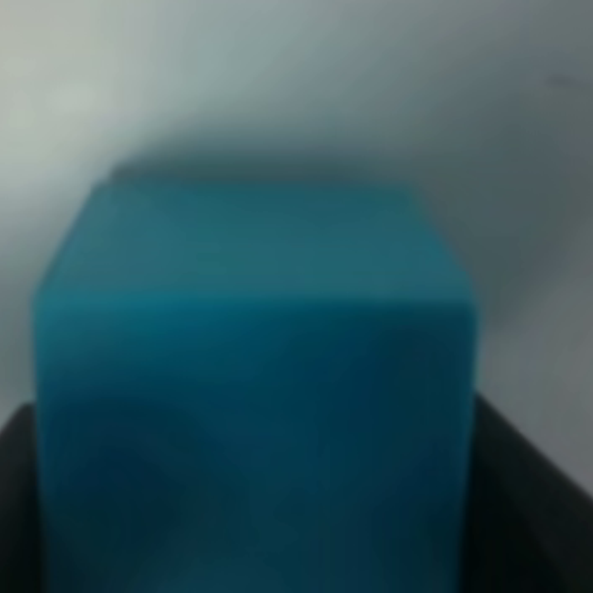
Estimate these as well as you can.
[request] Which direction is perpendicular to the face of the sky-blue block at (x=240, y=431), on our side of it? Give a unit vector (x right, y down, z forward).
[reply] (0.12, 0.29, -0.95)
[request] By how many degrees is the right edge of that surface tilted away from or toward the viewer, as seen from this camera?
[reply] 4° away
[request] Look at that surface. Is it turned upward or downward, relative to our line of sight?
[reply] down
